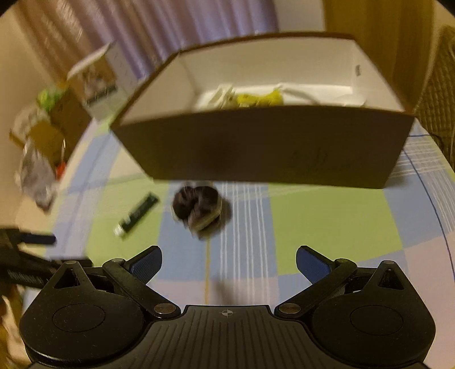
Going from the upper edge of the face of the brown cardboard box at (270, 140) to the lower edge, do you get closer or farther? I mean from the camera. Farther
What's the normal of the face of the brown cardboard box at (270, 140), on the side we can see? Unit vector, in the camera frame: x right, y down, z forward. (-0.21, 0.83, -0.52)
